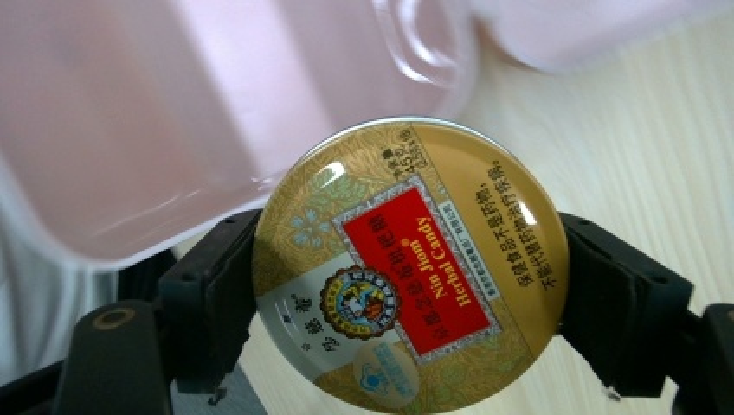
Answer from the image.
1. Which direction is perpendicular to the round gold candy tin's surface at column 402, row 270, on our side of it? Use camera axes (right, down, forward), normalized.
x=-0.06, y=0.21, z=-0.98
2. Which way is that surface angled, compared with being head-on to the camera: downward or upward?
down
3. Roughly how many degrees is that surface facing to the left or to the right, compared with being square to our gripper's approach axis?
4° left
